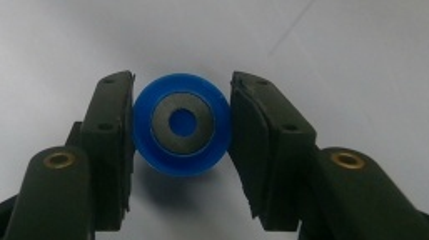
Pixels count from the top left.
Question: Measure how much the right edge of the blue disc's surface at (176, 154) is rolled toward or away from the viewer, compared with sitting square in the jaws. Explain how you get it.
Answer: Normal (right, down, forward): x=0.17, y=-0.02, z=-0.99
Line between the fingertips: x=0.98, y=0.00, z=0.17
Result: 0°

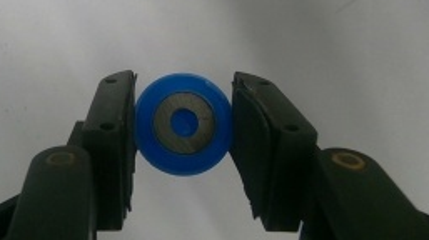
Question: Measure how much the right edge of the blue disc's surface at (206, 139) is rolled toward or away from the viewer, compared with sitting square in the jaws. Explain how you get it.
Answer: Normal (right, down, forward): x=0.17, y=0.09, z=-0.98
Line between the fingertips: x=0.99, y=0.00, z=0.17
Result: 0°

